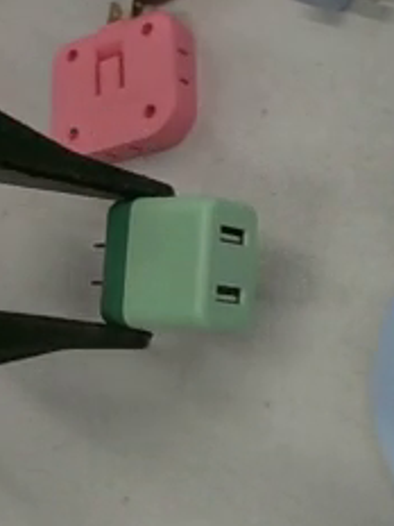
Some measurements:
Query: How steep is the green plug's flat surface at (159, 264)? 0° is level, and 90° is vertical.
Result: 6°
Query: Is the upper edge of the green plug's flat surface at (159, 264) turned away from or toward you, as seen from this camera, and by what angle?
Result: away by 8°
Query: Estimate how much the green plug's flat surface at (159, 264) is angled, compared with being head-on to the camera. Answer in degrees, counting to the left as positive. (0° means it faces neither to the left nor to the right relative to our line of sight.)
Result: 42
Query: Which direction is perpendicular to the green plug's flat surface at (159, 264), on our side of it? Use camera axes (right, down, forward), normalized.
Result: [-0.63, -0.11, -0.77]
